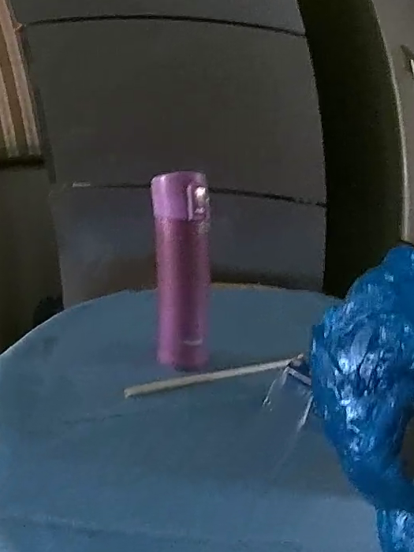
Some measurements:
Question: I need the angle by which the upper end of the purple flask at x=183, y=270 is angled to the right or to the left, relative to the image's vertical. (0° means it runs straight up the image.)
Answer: 0°

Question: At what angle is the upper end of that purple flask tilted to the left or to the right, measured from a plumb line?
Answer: To the left by 1°

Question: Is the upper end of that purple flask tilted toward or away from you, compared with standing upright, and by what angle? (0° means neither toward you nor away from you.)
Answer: Toward me by 1°

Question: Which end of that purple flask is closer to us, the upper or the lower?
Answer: The upper end

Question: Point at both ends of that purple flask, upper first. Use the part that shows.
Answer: x=178, y=170 and x=179, y=371

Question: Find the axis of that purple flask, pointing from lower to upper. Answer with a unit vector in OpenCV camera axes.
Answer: x=0.07, y=-0.96, z=-0.28

